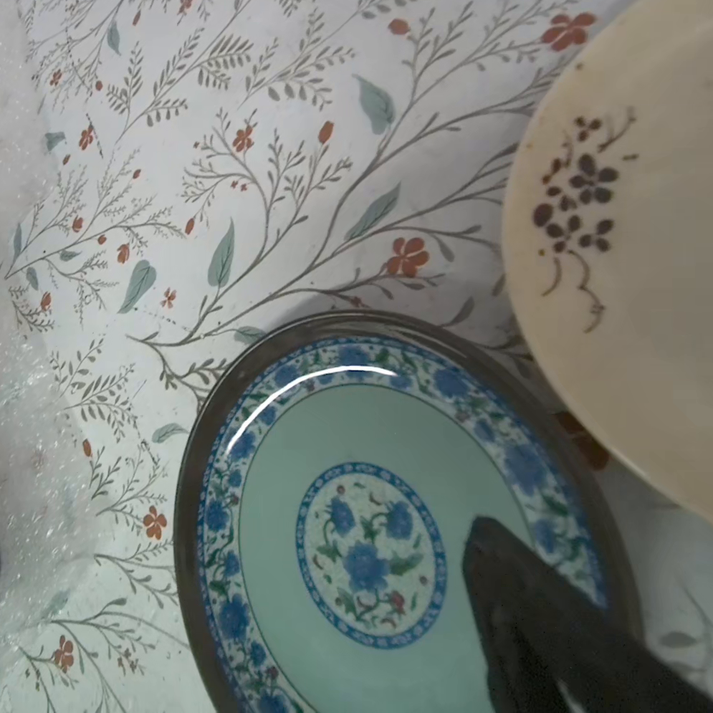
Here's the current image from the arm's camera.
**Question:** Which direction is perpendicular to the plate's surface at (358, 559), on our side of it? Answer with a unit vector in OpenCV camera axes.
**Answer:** [-0.33, -0.08, -0.94]

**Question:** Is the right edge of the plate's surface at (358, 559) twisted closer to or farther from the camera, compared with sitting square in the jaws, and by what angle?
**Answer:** closer by 33 deg

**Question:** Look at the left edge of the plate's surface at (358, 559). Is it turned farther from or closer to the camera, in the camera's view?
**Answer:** farther

